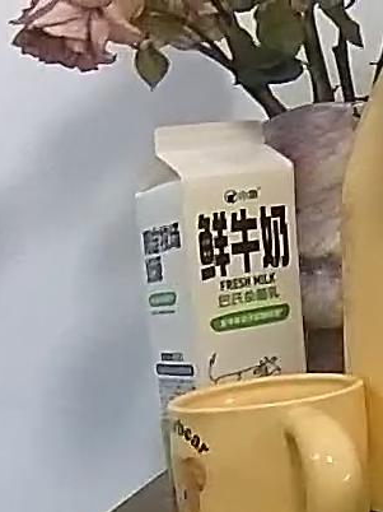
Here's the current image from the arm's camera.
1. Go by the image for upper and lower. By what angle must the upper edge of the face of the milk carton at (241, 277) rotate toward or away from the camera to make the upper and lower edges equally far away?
turn it toward the camera by 3 degrees
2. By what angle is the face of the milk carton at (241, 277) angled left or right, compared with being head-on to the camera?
right by 26 degrees
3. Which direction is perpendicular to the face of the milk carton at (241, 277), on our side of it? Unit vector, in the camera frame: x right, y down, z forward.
x=0.39, y=-0.08, z=-0.92
